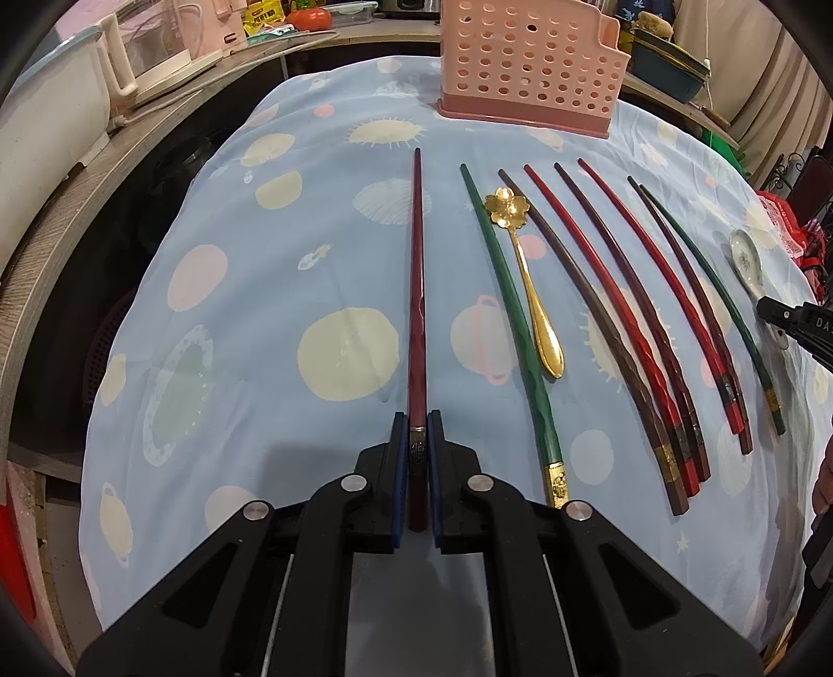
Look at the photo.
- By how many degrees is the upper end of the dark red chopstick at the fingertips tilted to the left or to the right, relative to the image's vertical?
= 0 degrees
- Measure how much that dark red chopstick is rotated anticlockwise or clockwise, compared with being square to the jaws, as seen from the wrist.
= 0 degrees
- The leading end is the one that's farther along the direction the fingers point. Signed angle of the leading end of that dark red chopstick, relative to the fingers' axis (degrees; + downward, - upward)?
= -46
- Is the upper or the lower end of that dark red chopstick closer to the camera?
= the lower end
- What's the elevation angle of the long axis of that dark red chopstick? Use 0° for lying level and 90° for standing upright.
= 2 degrees
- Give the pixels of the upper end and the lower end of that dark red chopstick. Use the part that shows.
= column 417, row 148 and column 417, row 531
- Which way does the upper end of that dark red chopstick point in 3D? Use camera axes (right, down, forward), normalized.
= [0.00, -0.88, 0.48]
